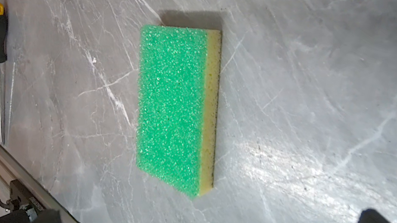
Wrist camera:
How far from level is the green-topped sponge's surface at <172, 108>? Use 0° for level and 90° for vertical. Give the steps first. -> Normal (right, down, forward): [-0.66, 0.18, -0.73]
Up: [-0.66, 0.18, -0.73]
Result: 1 degree
